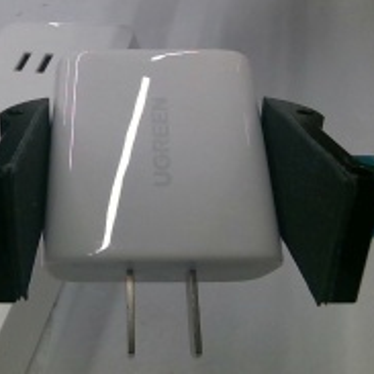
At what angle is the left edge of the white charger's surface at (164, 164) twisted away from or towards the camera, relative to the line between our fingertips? away from the camera by 1°
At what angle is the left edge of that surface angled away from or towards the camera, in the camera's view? towards the camera by 5°
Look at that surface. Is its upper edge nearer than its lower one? no
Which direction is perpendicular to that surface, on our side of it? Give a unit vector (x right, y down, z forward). [0.12, -0.35, -0.93]
